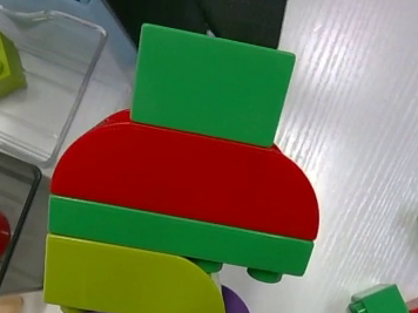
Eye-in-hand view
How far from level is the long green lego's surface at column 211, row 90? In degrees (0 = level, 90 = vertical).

20 degrees

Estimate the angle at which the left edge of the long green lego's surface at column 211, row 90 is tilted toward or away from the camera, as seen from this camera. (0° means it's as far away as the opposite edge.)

4 degrees toward

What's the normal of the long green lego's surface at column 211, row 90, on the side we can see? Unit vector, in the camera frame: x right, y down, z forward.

(0.06, 0.03, -1.00)

